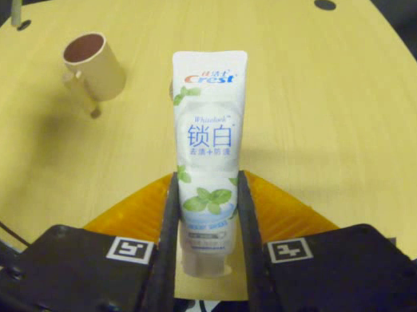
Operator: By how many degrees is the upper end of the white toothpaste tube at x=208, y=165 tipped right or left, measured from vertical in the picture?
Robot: left by 1 deg
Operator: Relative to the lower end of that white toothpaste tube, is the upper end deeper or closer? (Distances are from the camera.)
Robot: closer
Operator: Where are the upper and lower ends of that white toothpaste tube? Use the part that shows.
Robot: x=207, y=50 and x=210, y=277
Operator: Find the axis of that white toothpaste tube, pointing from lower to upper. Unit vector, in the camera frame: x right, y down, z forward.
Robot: (-0.01, -0.95, -0.32)
